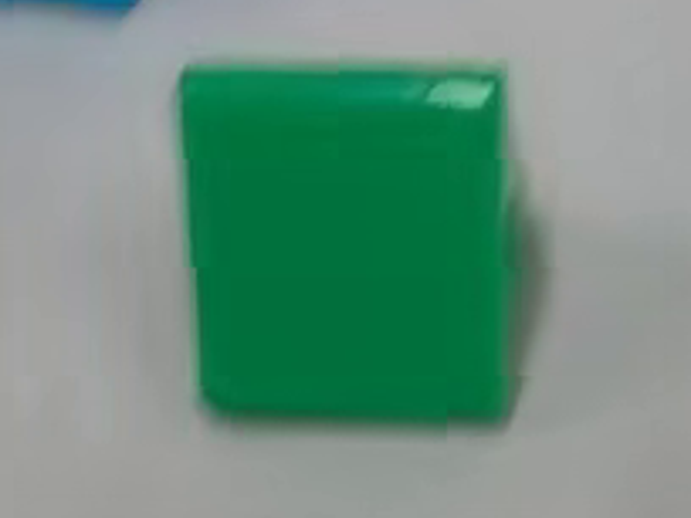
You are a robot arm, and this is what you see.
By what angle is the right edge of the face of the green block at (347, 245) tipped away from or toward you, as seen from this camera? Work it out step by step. Normal (right, down, forward): x=-0.12, y=0.31, z=-0.94
Result: 7° toward.
